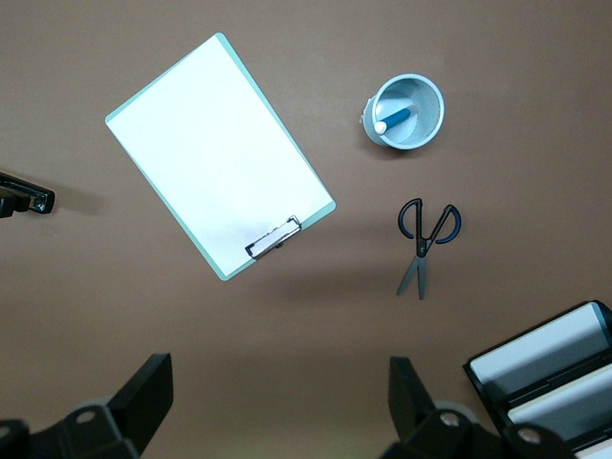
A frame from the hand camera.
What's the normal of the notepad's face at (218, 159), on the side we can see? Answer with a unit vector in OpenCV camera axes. [-0.02, 0.17, -0.98]
